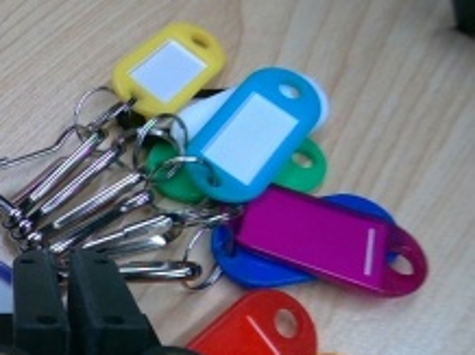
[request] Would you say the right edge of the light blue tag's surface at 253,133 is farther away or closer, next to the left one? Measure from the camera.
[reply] Farther away
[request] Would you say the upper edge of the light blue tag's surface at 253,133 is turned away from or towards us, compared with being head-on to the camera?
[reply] Away
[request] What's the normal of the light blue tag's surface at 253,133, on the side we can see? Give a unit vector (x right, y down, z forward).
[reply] [0.40, -0.50, -0.77]
